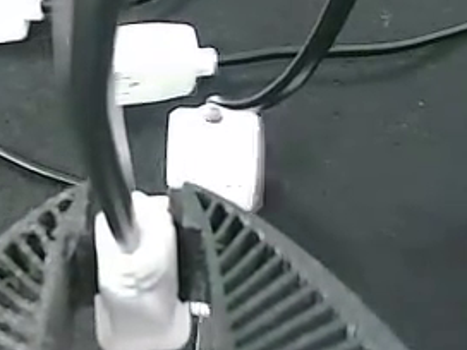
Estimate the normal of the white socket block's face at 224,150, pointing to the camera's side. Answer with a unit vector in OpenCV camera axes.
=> (0.00, -0.10, -1.00)
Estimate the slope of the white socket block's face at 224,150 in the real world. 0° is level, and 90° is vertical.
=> 22 degrees
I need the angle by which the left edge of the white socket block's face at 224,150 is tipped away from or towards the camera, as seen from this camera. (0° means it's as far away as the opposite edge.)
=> 1 degree away
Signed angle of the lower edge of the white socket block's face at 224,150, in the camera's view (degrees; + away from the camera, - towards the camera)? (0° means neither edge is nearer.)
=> -7
